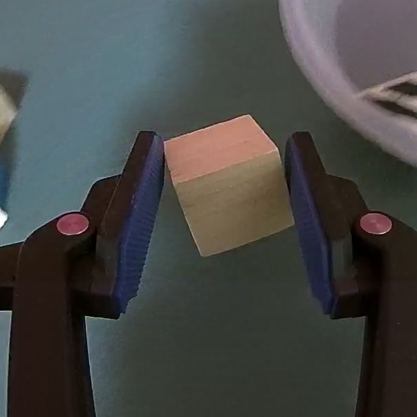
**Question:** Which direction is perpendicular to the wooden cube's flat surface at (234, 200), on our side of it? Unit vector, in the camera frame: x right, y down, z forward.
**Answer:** (0.16, 0.61, -0.78)

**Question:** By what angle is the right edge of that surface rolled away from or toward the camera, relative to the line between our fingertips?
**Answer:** away by 11°

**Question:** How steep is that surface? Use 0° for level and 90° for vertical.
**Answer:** 63°

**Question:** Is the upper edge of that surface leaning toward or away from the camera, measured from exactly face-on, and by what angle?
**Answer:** toward by 37°

